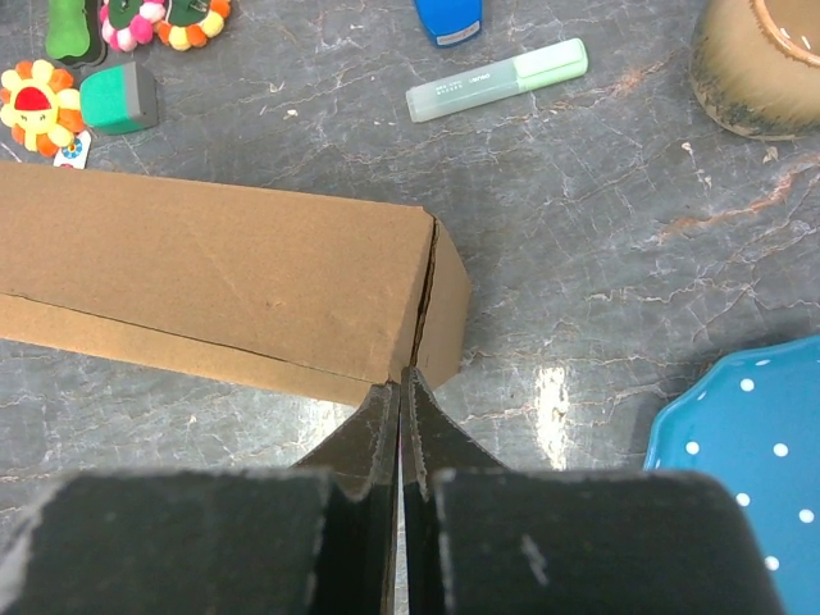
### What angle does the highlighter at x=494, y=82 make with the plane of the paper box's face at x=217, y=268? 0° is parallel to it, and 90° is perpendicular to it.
11 degrees

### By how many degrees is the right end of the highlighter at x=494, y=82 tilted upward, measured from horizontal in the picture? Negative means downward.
17

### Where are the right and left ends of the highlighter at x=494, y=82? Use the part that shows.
x=587, y=54 and x=408, y=108

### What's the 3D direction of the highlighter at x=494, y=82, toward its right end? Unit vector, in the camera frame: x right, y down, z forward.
x=0.96, y=-0.22, z=-0.19

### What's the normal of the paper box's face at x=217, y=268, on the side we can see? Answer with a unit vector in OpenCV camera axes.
x=-0.08, y=-0.51, z=-0.85

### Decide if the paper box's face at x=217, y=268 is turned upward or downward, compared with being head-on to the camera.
Up

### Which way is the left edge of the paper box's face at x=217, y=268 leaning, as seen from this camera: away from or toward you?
Away

